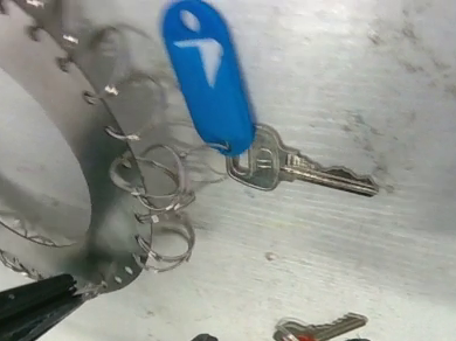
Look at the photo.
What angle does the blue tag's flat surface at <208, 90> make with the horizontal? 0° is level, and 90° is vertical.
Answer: 1 deg
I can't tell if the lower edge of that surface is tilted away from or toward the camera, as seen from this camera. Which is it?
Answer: away
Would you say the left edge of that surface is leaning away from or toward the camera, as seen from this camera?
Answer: away
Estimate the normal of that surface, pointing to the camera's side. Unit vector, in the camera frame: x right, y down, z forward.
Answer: [-0.44, 0.56, -0.71]
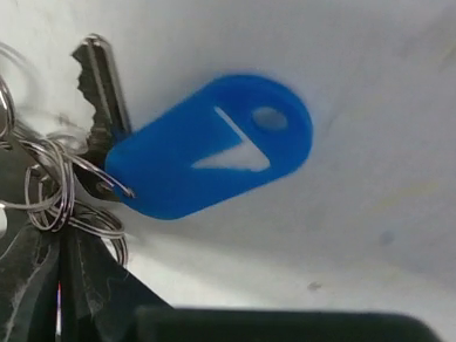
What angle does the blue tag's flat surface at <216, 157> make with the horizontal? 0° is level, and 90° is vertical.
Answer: 3 deg
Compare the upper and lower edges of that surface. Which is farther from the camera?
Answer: the lower edge
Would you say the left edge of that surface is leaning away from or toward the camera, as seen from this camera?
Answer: away
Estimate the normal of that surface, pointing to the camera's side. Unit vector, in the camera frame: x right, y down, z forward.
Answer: [-0.24, 0.74, -0.63]
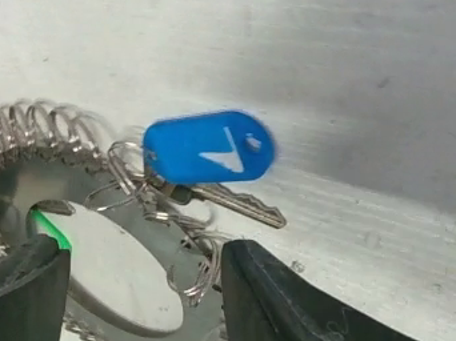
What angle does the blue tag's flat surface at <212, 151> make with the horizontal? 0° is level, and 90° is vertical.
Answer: 1 deg
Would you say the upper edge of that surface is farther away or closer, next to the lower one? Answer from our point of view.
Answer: closer
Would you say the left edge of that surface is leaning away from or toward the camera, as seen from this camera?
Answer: away
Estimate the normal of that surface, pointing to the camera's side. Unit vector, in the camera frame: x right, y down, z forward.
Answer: [-0.50, 0.56, -0.66]
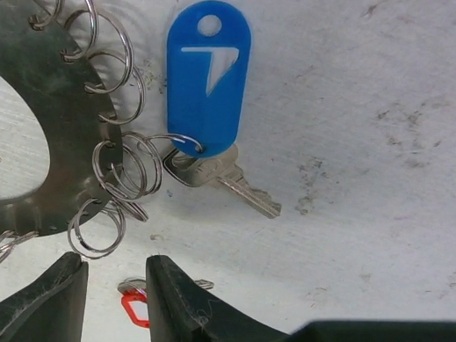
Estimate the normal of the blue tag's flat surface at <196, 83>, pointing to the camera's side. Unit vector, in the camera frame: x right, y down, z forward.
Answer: [0.03, 0.63, -0.77]
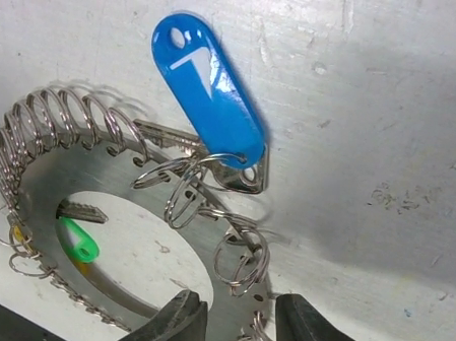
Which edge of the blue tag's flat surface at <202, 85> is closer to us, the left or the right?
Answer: the right edge
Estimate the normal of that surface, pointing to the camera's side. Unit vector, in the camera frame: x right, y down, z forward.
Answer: [-0.44, 0.44, -0.79]
